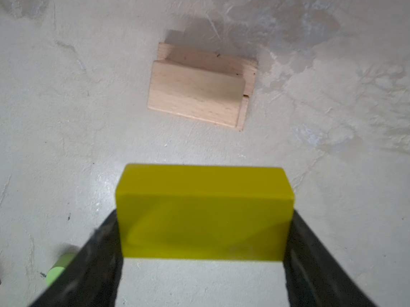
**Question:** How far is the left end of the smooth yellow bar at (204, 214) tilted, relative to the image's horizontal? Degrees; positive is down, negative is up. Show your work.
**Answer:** Ends: left (112, 213); right (296, 215)
Result: -1

